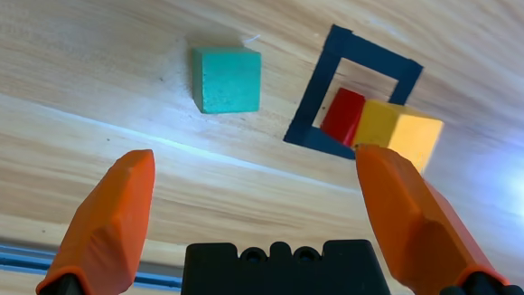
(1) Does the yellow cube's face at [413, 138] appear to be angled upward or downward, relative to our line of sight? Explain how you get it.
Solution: Normal (right, down, forward): x=0.31, y=0.35, z=-0.88
Result: Down.
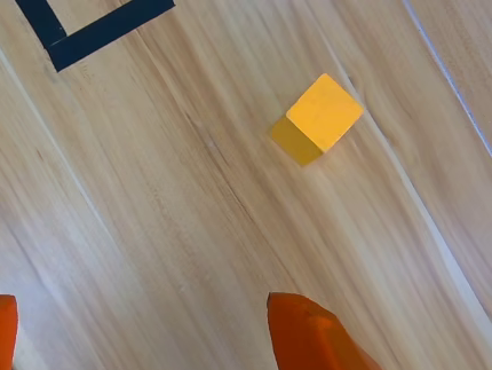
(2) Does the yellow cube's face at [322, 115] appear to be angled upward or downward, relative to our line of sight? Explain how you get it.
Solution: Normal (right, down, forward): x=0.22, y=-0.17, z=-0.96
Result: Up.
